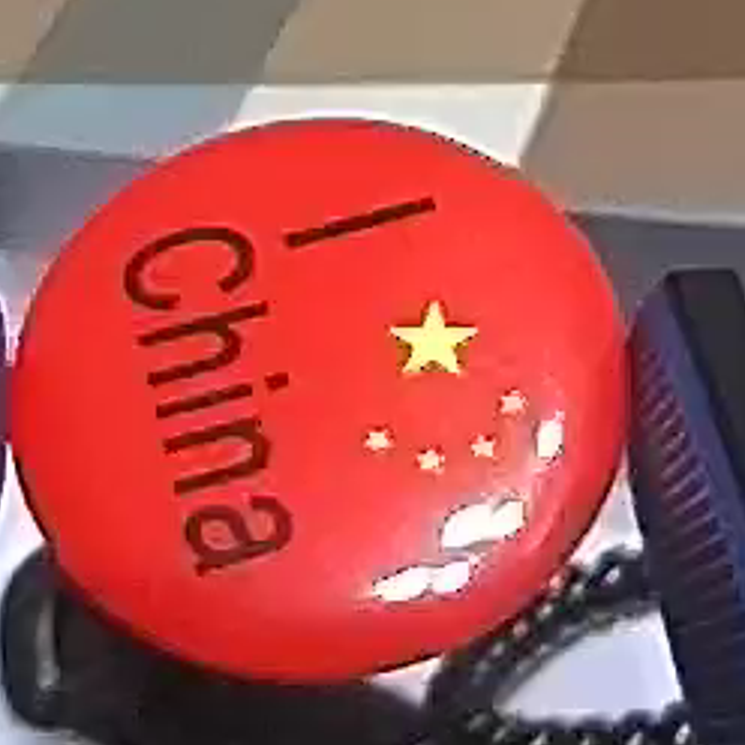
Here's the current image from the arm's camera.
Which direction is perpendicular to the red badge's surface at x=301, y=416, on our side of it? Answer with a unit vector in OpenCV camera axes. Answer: (-0.04, -0.36, -0.93)
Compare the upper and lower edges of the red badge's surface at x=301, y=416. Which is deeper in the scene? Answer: the upper edge
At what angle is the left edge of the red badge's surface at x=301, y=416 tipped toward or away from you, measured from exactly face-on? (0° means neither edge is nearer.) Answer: 5° away from me
